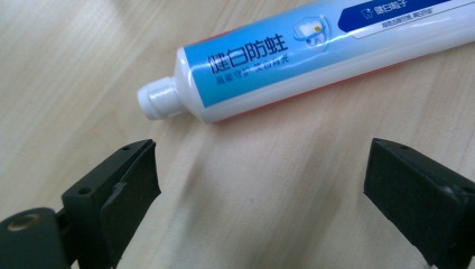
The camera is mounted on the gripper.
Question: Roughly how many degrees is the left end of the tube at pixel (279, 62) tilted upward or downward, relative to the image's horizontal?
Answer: Down by 16 degrees

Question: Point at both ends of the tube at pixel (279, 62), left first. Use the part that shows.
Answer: (138, 101) and (474, 7)

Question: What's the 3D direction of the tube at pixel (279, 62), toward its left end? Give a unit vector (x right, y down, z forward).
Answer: [-0.96, 0.28, -0.04]

